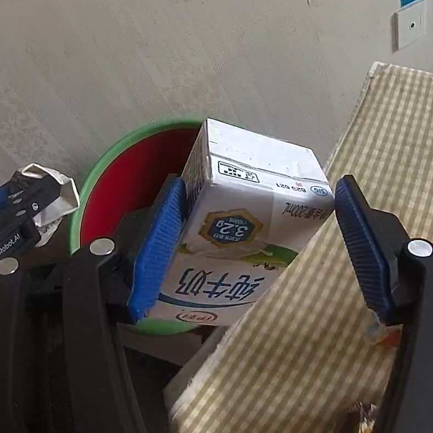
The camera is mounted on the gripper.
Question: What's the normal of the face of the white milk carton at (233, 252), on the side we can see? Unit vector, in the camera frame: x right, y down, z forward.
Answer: x=0.07, y=0.75, z=-0.66

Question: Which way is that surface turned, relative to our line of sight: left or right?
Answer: right

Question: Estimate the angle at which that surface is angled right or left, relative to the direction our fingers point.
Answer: 10 deg right

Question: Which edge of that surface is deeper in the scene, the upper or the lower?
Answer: the lower edge

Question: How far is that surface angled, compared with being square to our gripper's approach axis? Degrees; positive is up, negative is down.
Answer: -15

